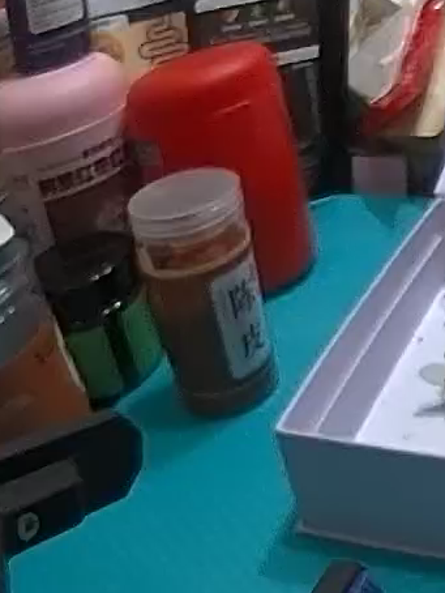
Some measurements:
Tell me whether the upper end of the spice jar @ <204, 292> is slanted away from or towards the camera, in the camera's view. Towards.
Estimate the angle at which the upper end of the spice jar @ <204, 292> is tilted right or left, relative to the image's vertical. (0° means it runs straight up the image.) Left by 13°.
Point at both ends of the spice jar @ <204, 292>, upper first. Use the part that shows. <178, 172> and <235, 411>
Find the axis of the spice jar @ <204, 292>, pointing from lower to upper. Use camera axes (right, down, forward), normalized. [-0.22, -0.88, -0.42]
